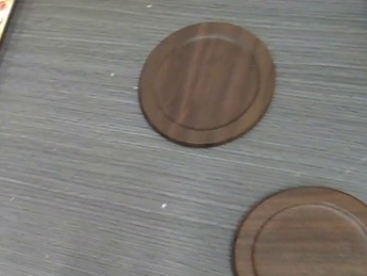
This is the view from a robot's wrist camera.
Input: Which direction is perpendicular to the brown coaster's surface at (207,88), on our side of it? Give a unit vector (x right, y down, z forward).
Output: [0.05, -0.37, -0.93]
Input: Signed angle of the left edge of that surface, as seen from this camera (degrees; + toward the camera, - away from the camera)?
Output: 5
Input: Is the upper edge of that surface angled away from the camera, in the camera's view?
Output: Yes.
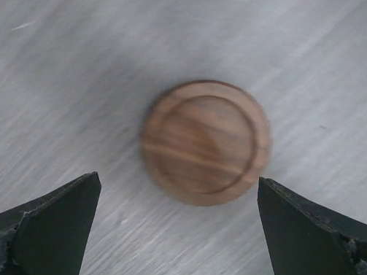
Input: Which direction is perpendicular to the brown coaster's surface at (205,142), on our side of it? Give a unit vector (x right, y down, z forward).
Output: [0.05, 0.23, -0.97]
